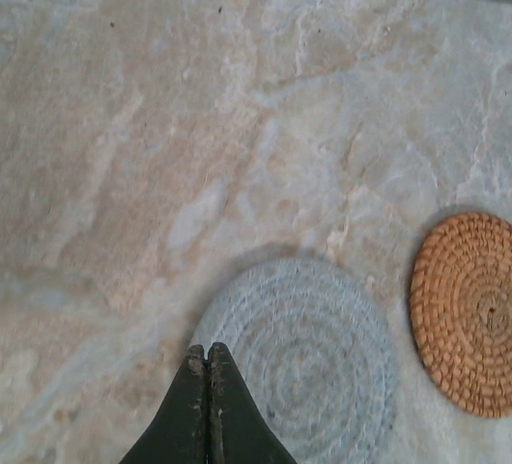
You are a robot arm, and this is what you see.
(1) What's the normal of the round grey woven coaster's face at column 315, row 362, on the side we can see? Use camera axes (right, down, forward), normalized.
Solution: [0.46, -0.14, -0.88]
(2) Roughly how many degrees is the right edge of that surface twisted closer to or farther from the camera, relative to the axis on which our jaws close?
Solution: farther by 20°
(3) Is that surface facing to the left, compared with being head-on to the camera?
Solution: no
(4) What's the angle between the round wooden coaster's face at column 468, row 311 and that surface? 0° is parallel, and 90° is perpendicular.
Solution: 1°
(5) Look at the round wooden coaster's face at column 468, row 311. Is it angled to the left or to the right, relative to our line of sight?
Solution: right
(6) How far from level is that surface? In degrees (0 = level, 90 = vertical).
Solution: 1°
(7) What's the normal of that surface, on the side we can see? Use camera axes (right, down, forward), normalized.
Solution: [0.47, -0.14, -0.87]
